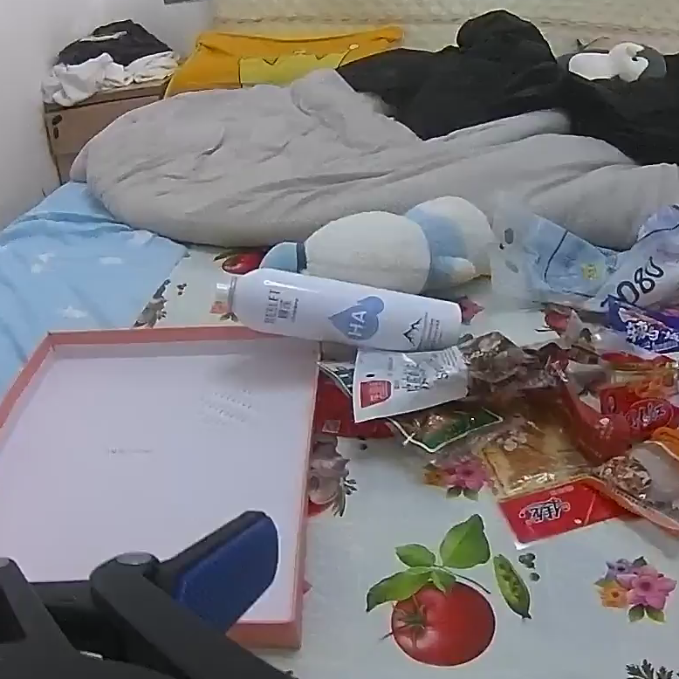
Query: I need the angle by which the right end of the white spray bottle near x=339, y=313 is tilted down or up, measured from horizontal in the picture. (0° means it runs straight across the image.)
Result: 8 degrees down
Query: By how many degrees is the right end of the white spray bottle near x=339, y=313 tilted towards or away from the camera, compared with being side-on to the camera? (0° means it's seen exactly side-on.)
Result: 4 degrees away from the camera
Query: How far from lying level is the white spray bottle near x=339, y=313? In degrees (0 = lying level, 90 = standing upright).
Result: 12 degrees
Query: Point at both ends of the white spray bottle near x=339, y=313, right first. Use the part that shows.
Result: x=462, y=332 and x=216, y=295
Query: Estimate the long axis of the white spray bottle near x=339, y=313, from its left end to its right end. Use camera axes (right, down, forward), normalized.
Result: [0.99, 0.14, 0.08]
